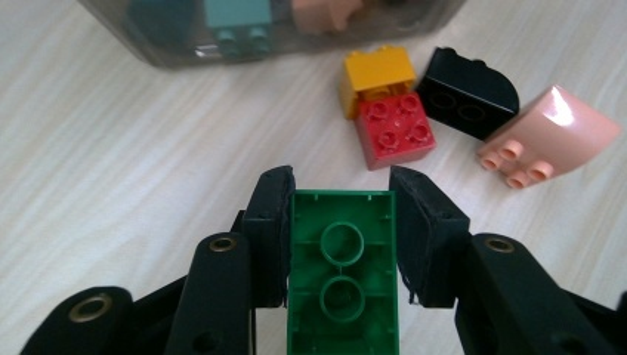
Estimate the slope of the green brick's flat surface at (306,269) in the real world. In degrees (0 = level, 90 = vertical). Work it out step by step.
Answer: Normal (right, down, forward): (0.03, -0.24, -0.97)
Up: (0.02, -0.27, -0.96)
Result: 2 degrees
